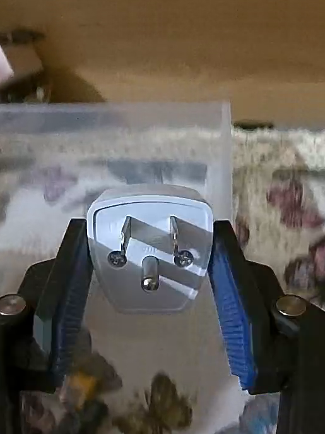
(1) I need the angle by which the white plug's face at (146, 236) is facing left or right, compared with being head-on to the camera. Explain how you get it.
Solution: Normal (right, down, forward): [-0.06, 0.19, -0.98]
Result: 6° left.
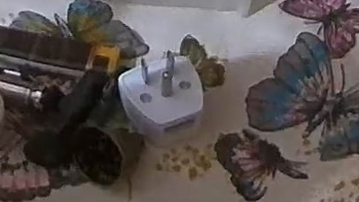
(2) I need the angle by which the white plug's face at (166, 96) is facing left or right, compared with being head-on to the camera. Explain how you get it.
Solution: Normal (right, down, forward): [0.04, -0.35, -0.94]
Result: 1° right.
